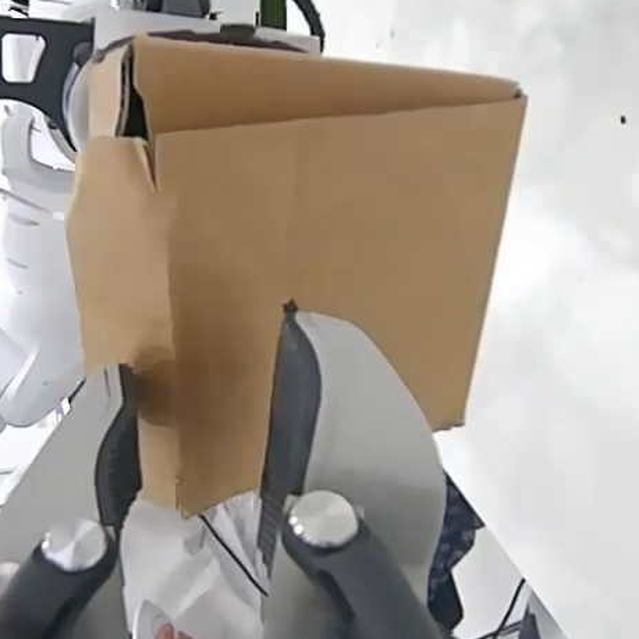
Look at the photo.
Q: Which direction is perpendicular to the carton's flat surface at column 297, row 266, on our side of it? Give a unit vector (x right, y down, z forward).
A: (0.52, 0.31, -0.79)
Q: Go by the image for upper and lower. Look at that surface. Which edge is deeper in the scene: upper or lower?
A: the lower edge
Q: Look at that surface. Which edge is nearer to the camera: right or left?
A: the left edge
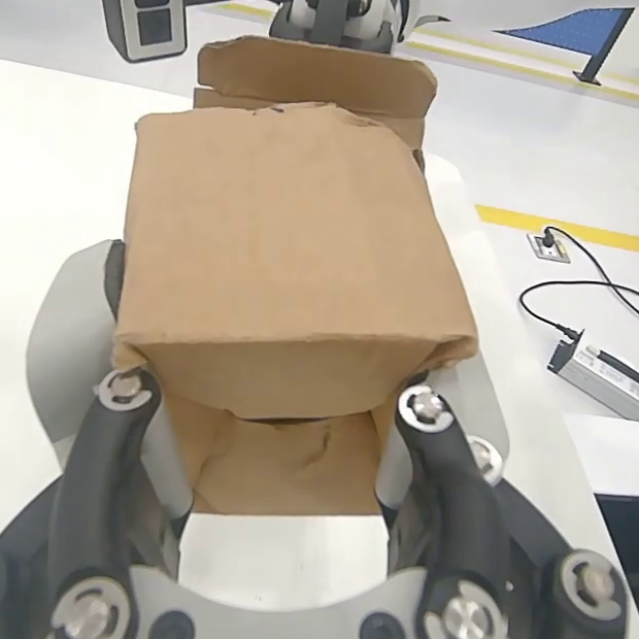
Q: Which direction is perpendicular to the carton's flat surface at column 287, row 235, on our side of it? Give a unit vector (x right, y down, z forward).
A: (0.10, -0.52, -0.85)
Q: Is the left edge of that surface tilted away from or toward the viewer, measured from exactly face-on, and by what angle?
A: 4 deg toward the viewer
